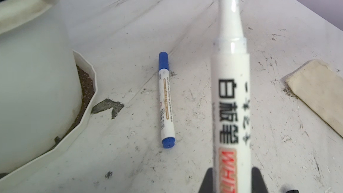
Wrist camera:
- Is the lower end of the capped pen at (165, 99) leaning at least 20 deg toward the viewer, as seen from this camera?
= Yes.
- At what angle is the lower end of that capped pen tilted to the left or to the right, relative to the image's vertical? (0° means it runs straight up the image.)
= Right by 3 deg.
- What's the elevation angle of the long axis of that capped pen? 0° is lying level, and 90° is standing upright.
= 1 deg.
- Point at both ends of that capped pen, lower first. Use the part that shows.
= (168, 148) and (162, 52)
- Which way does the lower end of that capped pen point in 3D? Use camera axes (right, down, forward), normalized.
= [0.08, 0.77, -0.63]
